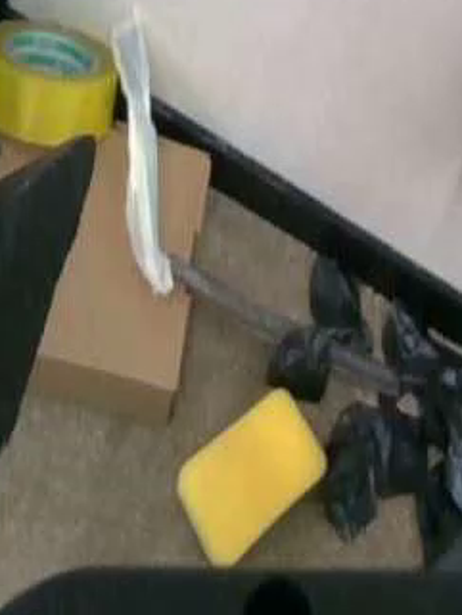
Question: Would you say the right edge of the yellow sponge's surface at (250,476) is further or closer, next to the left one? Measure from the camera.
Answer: further

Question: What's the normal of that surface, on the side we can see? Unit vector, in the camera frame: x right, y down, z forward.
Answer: (0.20, -0.36, -0.91)

